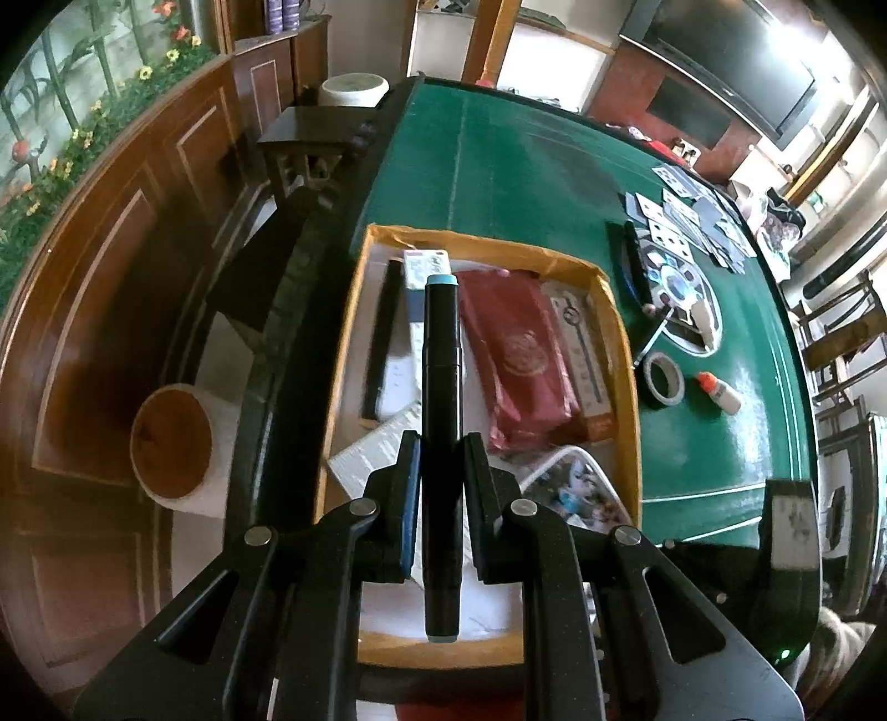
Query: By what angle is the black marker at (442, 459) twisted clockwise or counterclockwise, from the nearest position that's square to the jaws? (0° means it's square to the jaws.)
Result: CCW by 1 degree
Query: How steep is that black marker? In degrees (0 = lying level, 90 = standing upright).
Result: 7 degrees
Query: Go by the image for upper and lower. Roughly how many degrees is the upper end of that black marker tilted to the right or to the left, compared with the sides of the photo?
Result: left by 1 degree
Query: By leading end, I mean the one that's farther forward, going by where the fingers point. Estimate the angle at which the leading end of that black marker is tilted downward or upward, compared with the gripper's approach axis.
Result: up by 60 degrees
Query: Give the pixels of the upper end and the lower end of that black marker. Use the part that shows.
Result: (440, 275) and (444, 641)
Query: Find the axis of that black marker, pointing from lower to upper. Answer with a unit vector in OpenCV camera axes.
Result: [-0.01, -0.96, 0.26]
